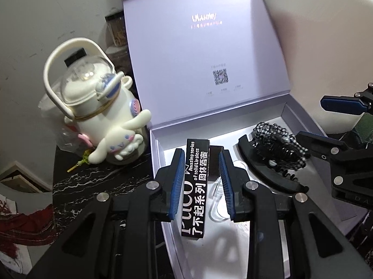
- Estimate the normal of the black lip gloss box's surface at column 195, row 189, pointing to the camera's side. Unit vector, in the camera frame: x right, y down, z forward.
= [-0.17, -0.15, -0.97]
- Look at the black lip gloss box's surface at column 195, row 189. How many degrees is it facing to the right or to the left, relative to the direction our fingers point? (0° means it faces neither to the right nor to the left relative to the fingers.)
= 7° left
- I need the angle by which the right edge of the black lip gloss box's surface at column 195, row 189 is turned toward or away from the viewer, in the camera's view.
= 7° toward
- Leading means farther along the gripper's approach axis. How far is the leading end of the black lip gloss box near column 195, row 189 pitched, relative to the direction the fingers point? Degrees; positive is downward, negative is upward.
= -57
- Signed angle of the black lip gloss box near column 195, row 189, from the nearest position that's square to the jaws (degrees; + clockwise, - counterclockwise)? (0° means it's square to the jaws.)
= 3
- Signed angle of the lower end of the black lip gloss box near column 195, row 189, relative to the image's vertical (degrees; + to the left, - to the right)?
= 3
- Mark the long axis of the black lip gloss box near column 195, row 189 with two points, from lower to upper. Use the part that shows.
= column 192, row 238 and column 198, row 138
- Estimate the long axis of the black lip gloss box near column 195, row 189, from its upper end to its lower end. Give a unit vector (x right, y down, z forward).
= [-0.07, 0.99, -0.14]
